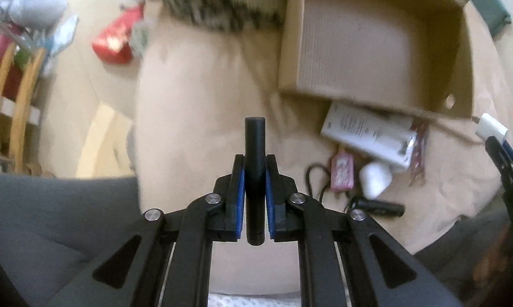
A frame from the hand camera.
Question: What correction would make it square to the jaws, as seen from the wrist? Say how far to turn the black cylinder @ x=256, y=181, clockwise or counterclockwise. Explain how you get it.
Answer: Ends: upper x=255, y=117; lower x=256, y=245
Axis, lower to upper (right, down, forward): [0.00, -0.98, -0.22]
Fingers: [-0.02, -0.48, 0.88]
Result: Turn it 1° CW.

